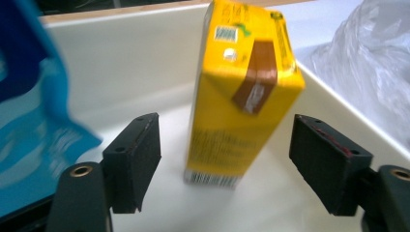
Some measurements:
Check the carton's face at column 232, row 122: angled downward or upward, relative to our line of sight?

down

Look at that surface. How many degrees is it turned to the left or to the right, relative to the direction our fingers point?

7 deg left

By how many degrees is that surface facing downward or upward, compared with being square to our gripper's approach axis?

31 deg down

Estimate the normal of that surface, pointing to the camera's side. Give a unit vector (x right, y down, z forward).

[-0.10, 0.74, -0.66]

